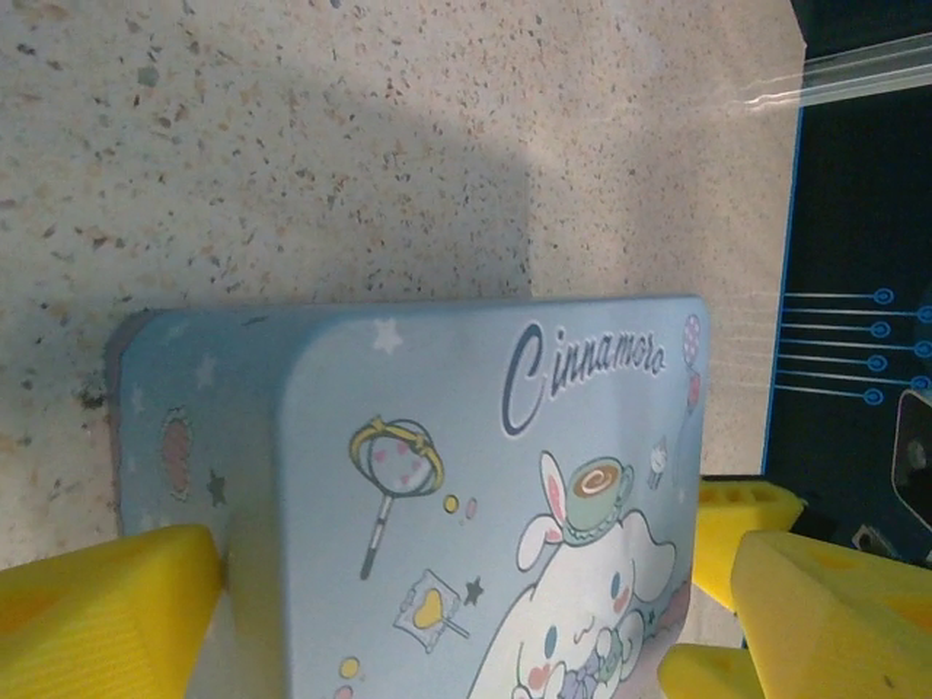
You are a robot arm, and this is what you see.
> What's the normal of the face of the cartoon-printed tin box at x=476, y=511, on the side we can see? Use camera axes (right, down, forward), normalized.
(0.74, 0.08, -0.66)
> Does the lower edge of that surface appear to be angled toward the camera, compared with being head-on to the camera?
no
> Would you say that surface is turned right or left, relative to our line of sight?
right
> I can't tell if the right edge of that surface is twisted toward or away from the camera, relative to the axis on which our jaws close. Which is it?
away
